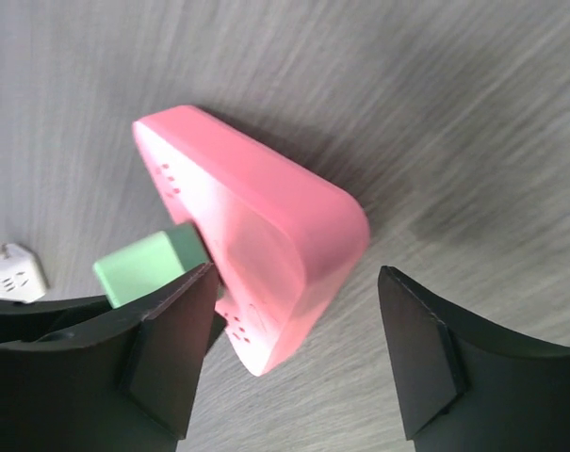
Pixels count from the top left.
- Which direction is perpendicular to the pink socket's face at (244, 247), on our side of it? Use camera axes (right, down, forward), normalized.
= [-0.75, 0.39, -0.53]
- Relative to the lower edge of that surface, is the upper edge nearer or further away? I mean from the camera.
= Nearer
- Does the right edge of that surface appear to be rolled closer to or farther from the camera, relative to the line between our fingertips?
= Closer
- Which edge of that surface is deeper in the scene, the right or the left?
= Left
